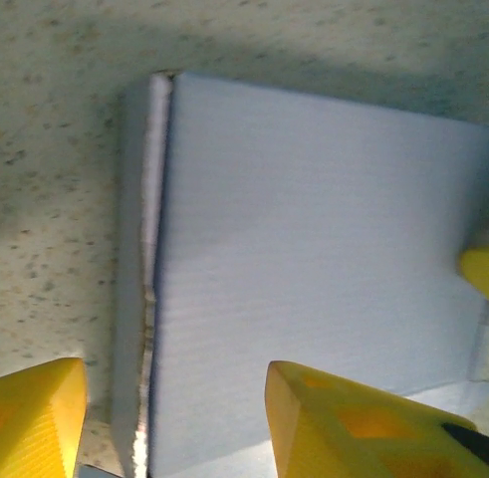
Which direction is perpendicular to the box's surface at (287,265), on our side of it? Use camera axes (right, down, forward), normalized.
[0.58, 0.18, -0.80]
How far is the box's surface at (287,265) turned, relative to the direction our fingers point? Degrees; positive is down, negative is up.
-16
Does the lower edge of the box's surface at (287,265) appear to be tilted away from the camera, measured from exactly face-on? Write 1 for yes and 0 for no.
1
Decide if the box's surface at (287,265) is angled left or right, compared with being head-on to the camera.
right
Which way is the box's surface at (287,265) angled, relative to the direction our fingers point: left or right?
right
